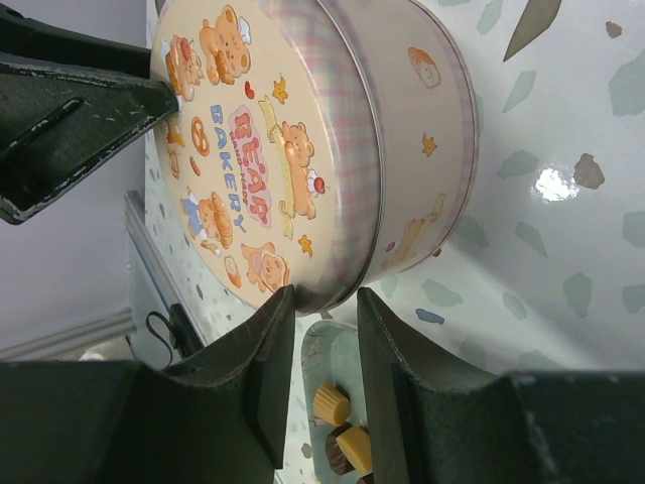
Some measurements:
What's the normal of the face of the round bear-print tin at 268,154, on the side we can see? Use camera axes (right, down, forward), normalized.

x=-0.73, y=0.31, z=-0.61

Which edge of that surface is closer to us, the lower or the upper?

upper

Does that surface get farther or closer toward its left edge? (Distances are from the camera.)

farther

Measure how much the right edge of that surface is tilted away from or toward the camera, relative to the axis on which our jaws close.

46° toward

